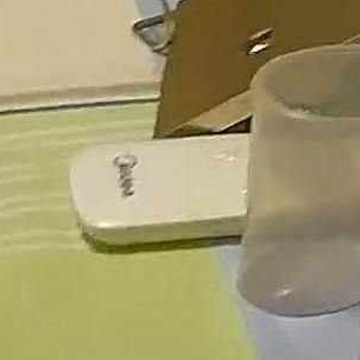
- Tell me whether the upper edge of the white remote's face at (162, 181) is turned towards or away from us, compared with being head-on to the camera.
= Away
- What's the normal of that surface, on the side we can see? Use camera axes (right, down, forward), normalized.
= (0.05, -0.72, -0.69)
